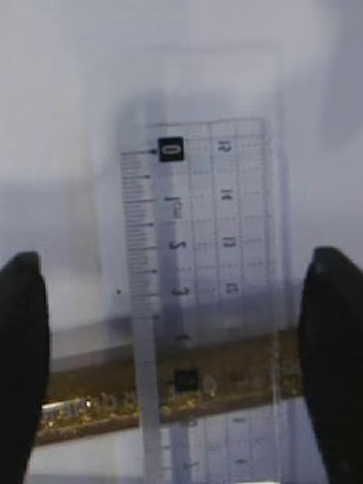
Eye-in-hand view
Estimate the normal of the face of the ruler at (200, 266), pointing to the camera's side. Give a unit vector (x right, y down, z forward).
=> x=0.06, y=0.35, z=-0.94
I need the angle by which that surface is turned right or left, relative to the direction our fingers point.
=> 2 degrees right
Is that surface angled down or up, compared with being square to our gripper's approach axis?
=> up
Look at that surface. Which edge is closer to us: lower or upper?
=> upper
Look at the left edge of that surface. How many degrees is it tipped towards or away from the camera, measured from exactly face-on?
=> 5 degrees towards
